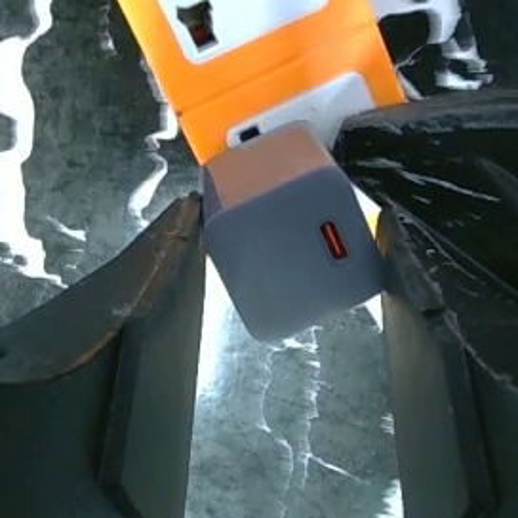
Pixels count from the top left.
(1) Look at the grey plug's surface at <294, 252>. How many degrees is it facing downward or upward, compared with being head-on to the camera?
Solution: 18 deg downward
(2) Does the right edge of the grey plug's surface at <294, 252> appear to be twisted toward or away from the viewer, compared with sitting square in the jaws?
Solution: Away from the viewer
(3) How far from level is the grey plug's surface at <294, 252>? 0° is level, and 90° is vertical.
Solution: 8 deg
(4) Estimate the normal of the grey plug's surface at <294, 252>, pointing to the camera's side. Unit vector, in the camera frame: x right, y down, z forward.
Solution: [0.09, 0.31, -0.95]
